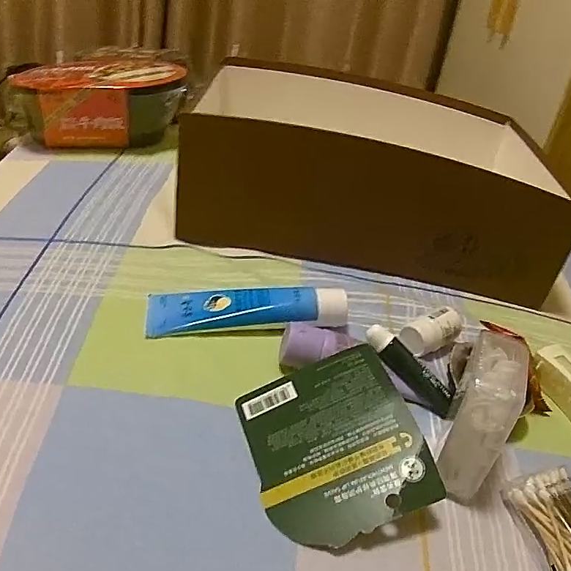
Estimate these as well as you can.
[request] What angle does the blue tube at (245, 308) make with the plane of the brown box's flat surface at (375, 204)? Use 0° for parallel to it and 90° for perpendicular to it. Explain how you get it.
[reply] Ends: right (346, 303); left (144, 318)
Axis, left to right (right, down, forward): x=1.00, y=-0.06, z=0.06
Other normal: x=-0.05, y=0.57, z=-0.82
Result: 8°
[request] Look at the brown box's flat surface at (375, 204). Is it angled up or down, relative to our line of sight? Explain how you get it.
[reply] Normal (right, down, forward): x=-0.05, y=0.57, z=-0.82
Result: down
